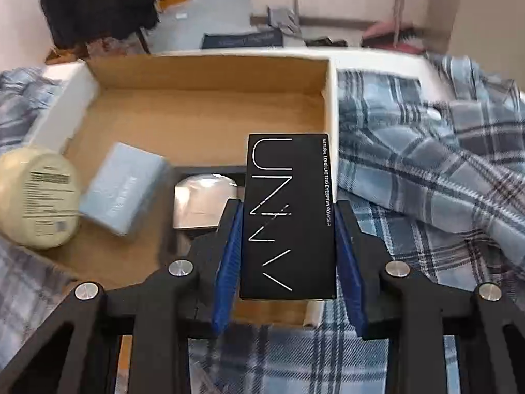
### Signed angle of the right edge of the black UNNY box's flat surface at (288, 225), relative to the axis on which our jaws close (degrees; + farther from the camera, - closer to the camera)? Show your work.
Normal (right, down, forward): [-0.10, -0.34, -0.93]
Line between the fingertips: [1.00, 0.01, -0.06]
Result: -2

